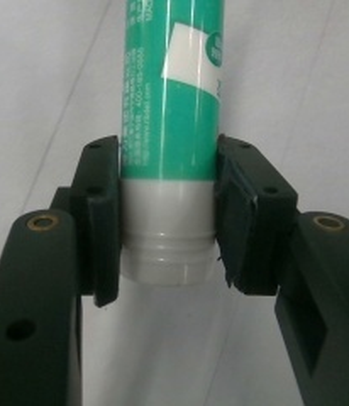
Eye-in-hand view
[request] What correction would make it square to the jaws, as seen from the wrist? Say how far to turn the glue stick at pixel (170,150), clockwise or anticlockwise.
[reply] Turn it 1 degree anticlockwise
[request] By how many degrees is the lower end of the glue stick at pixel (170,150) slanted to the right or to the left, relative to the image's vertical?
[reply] 2 degrees left
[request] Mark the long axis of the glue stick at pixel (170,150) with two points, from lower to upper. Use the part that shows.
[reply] (165,285) and (174,0)
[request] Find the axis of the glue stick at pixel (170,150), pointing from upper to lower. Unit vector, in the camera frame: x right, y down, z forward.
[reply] x=-0.04, y=0.99, z=0.13
